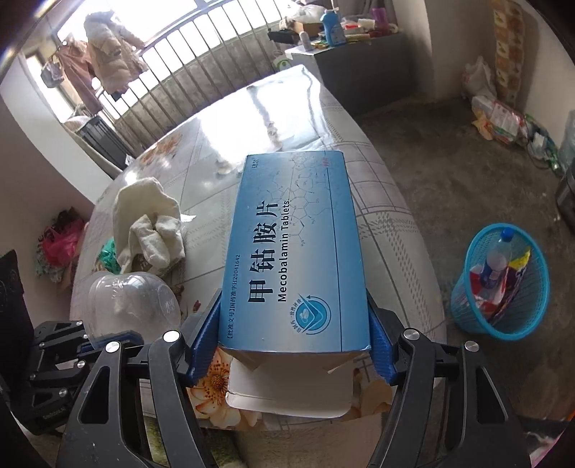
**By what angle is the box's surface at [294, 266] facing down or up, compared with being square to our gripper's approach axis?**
up by 45°

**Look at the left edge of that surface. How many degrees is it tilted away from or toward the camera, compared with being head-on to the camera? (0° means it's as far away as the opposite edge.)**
away from the camera by 5°

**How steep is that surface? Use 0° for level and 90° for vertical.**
14°

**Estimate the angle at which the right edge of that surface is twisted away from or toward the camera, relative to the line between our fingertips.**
toward the camera by 5°

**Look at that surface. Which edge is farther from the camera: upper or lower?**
the upper edge

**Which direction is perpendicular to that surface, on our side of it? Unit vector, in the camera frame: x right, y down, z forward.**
x=-0.11, y=-0.51, z=-0.86

